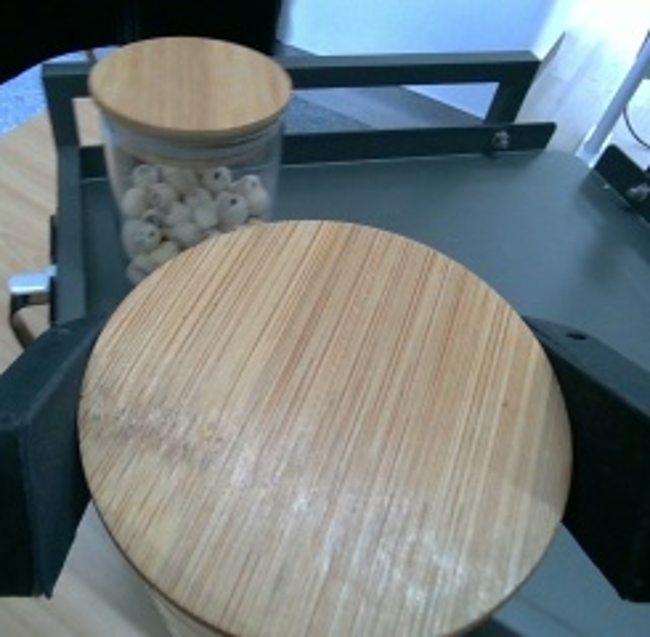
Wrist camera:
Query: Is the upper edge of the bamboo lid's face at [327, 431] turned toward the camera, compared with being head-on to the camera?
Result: No
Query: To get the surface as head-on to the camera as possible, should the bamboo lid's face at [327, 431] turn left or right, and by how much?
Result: Turn it left by 8°
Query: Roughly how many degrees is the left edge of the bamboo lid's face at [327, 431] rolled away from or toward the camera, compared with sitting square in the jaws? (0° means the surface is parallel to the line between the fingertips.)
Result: Toward by 1°
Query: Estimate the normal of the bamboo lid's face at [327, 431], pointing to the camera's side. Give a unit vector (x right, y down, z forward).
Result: [0.11, -0.60, -0.80]
